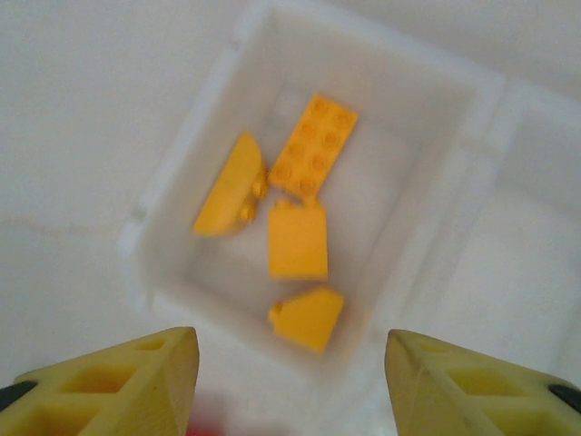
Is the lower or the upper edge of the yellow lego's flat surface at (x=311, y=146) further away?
upper
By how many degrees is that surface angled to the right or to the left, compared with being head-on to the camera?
5 deg right
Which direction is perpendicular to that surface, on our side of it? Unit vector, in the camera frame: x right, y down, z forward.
[0.03, -0.10, -0.99]
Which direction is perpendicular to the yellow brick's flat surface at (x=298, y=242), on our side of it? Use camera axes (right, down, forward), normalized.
[-0.07, -0.17, -0.98]
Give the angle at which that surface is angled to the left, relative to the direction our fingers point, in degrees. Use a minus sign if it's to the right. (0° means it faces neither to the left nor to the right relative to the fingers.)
5
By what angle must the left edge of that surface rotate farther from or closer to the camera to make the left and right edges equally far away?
turn it 3 deg closer to the camera
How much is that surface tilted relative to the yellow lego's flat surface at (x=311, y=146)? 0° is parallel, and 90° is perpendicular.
7 deg
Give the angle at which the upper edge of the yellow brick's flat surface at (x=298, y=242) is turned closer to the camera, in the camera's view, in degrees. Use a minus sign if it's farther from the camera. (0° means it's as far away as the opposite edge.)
-6
